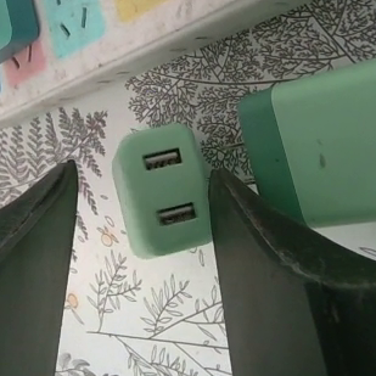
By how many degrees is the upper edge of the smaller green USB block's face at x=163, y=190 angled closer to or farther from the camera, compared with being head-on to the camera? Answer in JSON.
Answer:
{"direction": "closer", "degrees": 1}
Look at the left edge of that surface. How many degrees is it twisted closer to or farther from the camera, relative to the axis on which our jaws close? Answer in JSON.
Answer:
{"direction": "closer", "degrees": 9}
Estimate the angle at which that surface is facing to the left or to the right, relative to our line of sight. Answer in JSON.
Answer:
{"direction": "right", "degrees": 10}
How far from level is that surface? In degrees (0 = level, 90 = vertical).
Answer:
56°
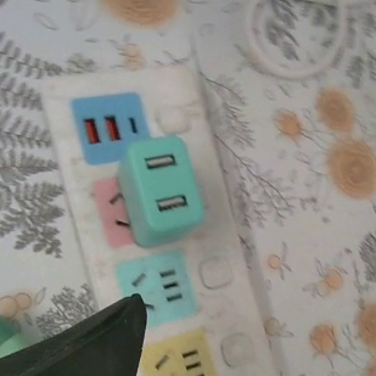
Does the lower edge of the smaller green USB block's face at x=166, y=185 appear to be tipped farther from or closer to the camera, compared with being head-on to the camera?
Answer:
closer
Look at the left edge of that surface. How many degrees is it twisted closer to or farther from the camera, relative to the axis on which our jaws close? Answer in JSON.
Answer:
{"direction": "closer", "degrees": 24}
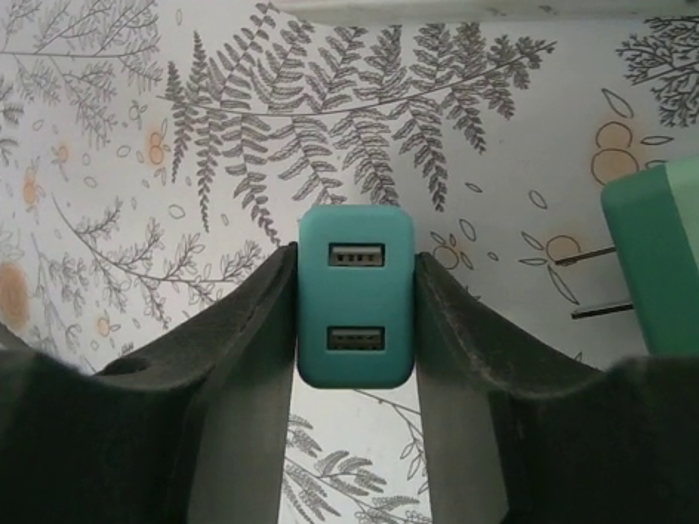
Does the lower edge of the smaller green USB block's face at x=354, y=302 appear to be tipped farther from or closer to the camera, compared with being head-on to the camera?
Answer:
farther
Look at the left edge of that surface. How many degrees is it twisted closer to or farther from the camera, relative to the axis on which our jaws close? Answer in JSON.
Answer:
{"direction": "closer", "degrees": 4}
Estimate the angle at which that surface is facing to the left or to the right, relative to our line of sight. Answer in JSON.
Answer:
{"direction": "right", "degrees": 3}
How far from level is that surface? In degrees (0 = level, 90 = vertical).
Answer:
40°
